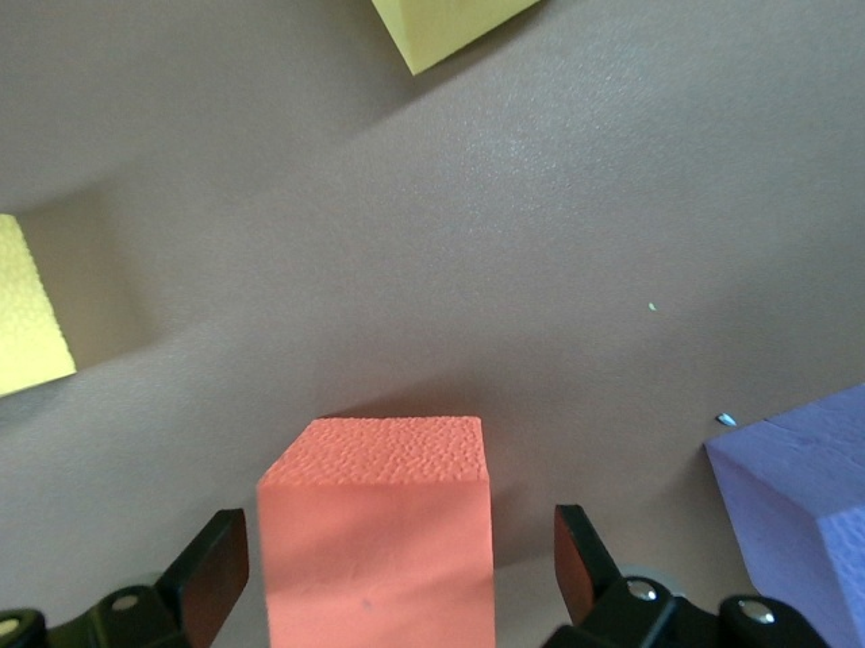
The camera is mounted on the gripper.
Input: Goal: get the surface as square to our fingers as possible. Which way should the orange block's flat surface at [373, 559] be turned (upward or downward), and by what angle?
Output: Turn it downward by 2°
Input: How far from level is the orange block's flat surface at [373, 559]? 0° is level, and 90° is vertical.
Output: 2°
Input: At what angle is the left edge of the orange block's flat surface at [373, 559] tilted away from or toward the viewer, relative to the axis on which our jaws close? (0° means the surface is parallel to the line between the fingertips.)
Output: Away from the viewer by 2°
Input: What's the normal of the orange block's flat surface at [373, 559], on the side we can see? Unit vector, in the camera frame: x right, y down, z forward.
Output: x=-0.03, y=0.07, z=-1.00
